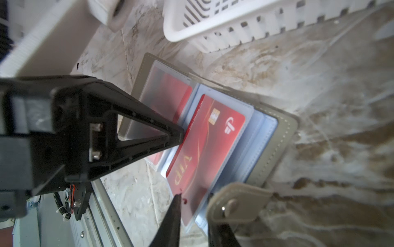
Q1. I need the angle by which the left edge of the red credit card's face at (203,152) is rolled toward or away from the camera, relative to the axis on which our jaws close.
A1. Away by 42 deg

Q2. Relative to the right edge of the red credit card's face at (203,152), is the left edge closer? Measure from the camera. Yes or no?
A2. No

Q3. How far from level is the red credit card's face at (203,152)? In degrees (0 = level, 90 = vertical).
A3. 8 deg

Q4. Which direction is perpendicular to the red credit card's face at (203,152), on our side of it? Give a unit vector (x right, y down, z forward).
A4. x=-0.66, y=-0.20, z=-0.72

